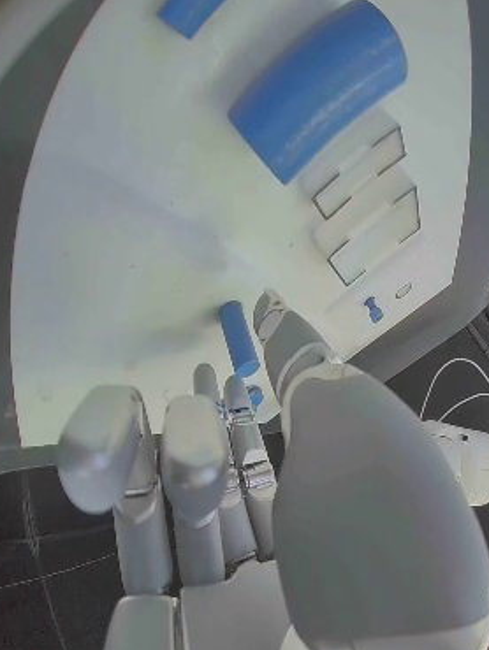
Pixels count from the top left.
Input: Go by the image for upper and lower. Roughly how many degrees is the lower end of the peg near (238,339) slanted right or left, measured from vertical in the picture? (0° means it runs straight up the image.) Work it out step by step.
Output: Ends: lower (249,375); upper (228,302)
Result: 16° right
